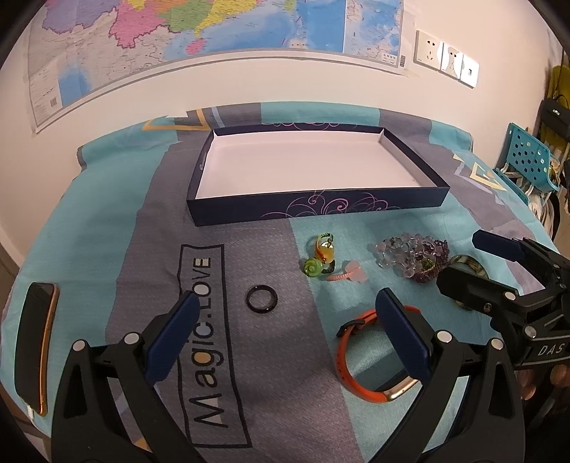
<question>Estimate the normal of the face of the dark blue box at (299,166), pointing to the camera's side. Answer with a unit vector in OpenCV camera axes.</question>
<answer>[0.03, -0.67, -0.74]</answer>
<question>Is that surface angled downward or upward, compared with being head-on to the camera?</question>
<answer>Upward.</answer>
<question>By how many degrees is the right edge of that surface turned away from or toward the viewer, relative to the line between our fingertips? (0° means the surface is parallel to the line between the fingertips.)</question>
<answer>Away from the viewer by 1 degree.</answer>
